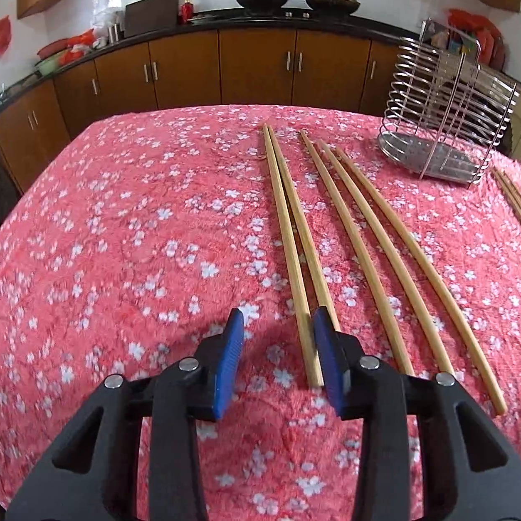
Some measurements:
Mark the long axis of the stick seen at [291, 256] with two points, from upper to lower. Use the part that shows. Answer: [264, 125] and [315, 387]
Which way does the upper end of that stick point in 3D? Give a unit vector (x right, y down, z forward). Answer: (-0.08, -0.80, 0.59)
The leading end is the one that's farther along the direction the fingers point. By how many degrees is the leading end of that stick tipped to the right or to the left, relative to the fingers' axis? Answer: left by 9°
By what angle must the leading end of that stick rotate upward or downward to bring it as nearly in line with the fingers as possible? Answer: turn it down by 37°
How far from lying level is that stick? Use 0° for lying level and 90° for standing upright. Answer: 0°
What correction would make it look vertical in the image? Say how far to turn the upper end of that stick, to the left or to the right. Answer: turn it right by 11°
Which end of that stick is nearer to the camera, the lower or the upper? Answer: lower
